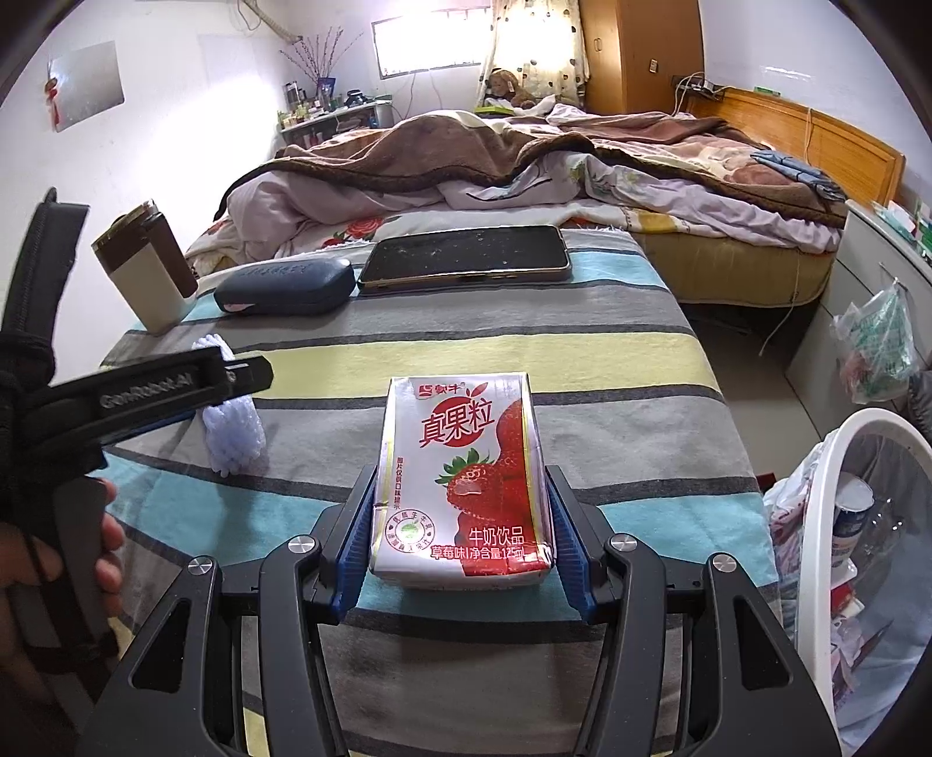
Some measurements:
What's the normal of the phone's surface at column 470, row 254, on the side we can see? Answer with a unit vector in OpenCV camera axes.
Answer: (-0.12, -0.63, -0.77)
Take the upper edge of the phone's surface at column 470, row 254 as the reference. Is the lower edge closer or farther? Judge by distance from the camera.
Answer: Closer.
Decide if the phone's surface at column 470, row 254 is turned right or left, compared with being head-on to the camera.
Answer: Left.
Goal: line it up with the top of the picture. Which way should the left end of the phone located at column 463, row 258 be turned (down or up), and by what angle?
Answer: Turn it up by 5°.
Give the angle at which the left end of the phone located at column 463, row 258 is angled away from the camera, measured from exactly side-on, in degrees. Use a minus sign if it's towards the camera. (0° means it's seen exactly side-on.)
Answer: 6
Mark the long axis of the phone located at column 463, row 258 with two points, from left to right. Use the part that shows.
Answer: column 356, row 271 and column 570, row 253
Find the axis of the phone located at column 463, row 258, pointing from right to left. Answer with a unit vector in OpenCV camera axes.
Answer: (-0.99, 0.05, 0.11)
